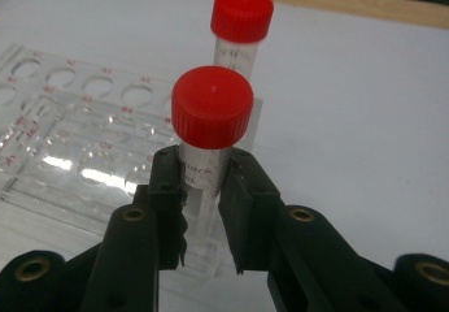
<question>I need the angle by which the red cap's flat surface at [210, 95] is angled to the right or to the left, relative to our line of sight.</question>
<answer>to the right by 5 degrees</answer>
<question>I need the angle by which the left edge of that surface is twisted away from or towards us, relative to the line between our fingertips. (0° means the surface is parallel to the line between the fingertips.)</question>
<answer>away from us by 2 degrees</answer>
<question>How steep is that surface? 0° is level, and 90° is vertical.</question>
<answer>2 degrees</answer>
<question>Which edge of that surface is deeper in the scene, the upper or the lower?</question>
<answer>the upper edge</answer>
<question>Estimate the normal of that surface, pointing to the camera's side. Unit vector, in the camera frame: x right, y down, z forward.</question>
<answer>x=0.12, y=-0.52, z=-0.85</answer>
